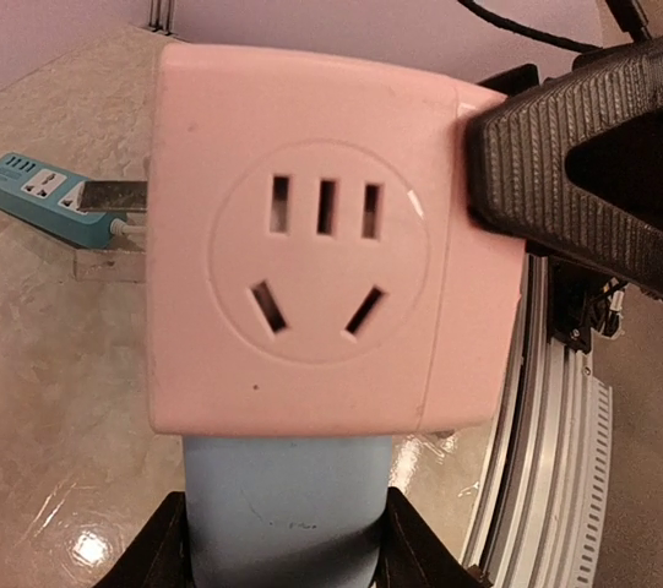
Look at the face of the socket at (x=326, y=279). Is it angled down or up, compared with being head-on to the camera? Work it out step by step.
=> Normal (right, down, forward): (0.20, 0.19, -0.96)
Result: Down.
